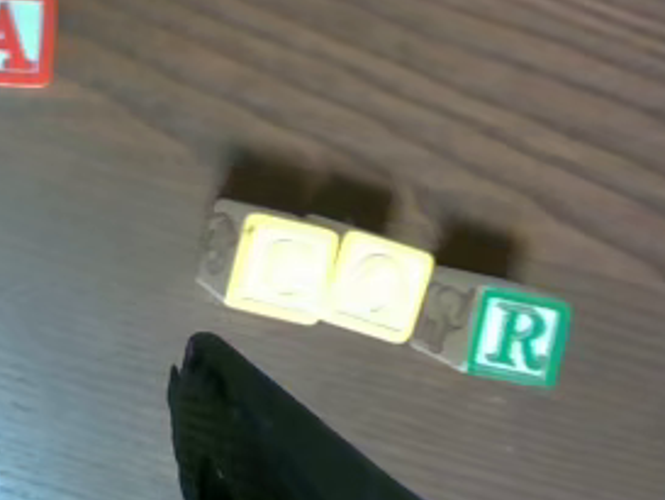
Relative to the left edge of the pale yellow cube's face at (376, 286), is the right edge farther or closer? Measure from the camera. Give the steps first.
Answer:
Normal (right, down, forward): x=0.43, y=0.20, z=-0.88
Result: Farther.
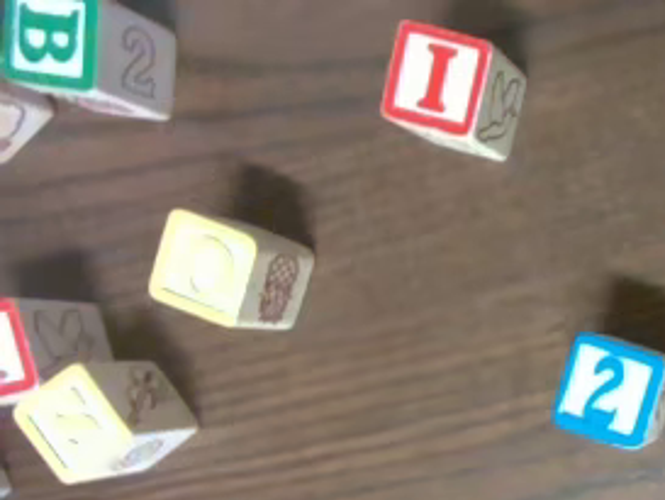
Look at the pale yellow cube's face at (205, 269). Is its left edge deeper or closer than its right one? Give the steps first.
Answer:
Normal (right, down, forward): x=-0.51, y=-0.08, z=-0.85
Result: Deeper.
